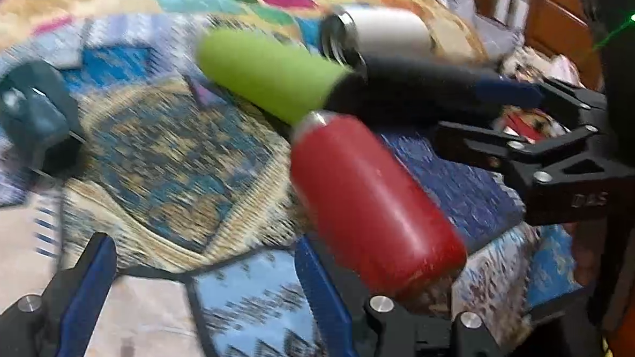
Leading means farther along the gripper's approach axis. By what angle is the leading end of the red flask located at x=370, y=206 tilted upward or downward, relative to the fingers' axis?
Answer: Up by 21 deg.
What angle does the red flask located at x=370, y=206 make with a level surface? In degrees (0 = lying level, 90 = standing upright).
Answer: 1 deg.
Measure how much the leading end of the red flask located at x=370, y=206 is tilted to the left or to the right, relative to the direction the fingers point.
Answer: Left by 12 deg.
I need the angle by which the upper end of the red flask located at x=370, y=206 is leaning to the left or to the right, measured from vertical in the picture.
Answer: Left by 36 deg.
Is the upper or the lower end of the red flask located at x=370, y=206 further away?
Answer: Upper.
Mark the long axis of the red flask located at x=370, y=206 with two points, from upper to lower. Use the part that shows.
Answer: x=303, y=119 and x=430, y=296
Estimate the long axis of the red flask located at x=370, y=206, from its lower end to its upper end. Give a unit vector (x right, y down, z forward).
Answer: (-0.44, -0.64, 0.63)
